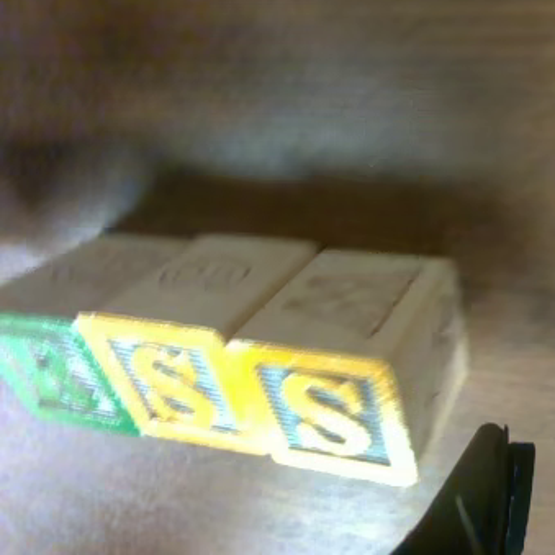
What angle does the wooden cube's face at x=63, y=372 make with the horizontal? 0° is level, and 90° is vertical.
2 degrees
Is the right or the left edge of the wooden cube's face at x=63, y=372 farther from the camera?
left
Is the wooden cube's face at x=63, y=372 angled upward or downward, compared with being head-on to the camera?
down
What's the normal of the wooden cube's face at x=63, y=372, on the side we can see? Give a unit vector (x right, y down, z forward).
(-0.56, 0.49, -0.67)
